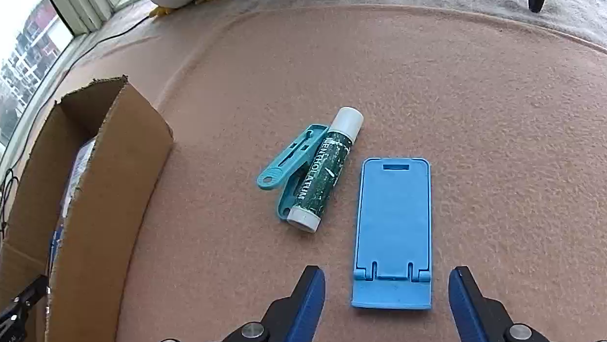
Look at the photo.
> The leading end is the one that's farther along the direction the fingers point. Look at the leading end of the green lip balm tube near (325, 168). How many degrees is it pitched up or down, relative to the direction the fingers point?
Up by 52 deg
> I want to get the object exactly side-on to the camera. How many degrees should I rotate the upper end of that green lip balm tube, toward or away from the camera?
Turn it toward the camera by 24 deg
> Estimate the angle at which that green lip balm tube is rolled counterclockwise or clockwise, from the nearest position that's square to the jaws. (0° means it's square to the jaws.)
Clockwise by 21 deg
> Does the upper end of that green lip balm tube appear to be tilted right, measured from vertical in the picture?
Yep
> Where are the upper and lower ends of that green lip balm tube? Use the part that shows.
(353, 108) and (300, 228)
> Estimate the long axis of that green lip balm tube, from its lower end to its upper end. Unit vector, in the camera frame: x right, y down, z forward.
(0.40, -0.85, 0.35)
